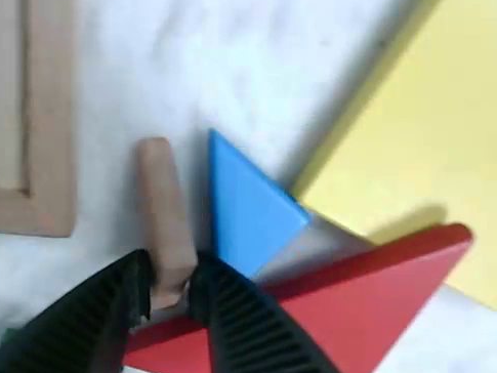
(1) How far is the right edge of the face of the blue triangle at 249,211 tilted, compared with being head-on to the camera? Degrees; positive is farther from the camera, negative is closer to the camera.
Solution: 6
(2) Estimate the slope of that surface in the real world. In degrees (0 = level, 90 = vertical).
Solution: 3°
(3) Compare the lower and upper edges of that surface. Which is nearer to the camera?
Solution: upper
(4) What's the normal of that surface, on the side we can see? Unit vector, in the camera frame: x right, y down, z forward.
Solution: x=0.10, y=0.23, z=-0.97
